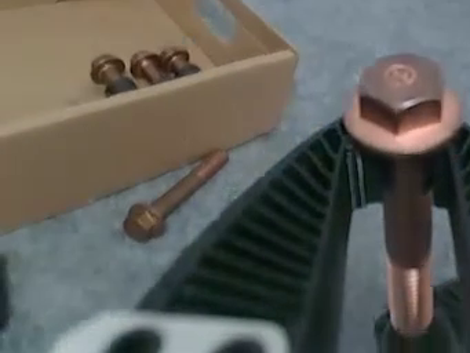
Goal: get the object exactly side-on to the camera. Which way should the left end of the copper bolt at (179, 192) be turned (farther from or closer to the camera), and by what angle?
turn it farther from the camera by 43 degrees

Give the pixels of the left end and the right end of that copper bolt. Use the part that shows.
(128, 236) and (226, 152)

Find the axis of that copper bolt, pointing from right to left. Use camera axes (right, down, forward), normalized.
x=-0.50, y=0.48, z=-0.73

